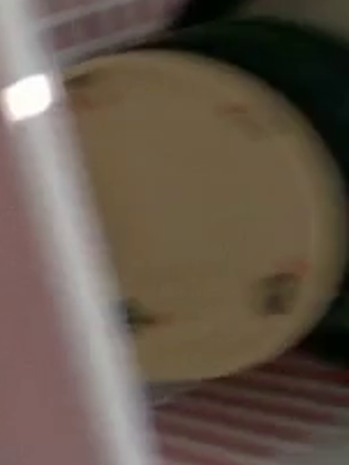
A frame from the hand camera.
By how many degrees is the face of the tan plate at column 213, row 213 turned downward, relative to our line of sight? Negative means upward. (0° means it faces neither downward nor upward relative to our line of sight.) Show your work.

Normal (right, down, forward): [-0.51, 0.28, -0.82]
Result: 18

